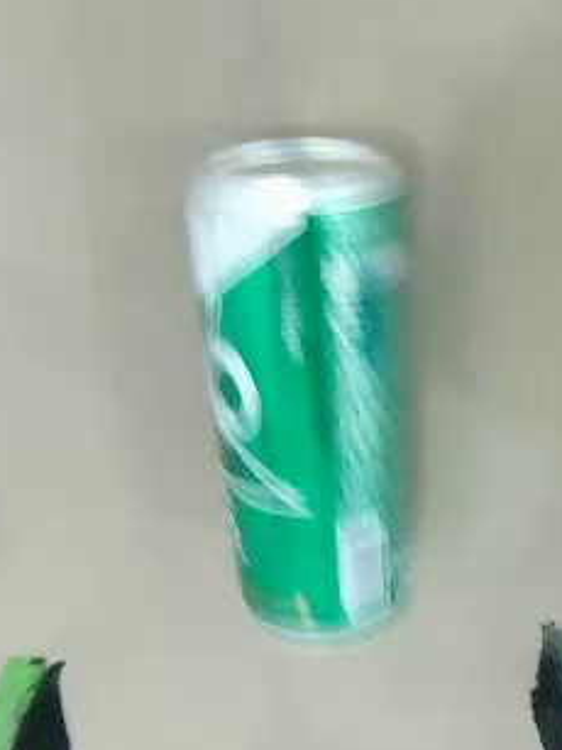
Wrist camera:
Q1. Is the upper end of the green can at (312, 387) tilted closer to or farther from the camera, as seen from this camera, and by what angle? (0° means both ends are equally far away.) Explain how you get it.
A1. Ends: upper (291, 138); lower (334, 636)
Axis, lower to upper (right, down, forward): x=-0.09, y=-0.90, z=-0.43
Result: 29° closer.

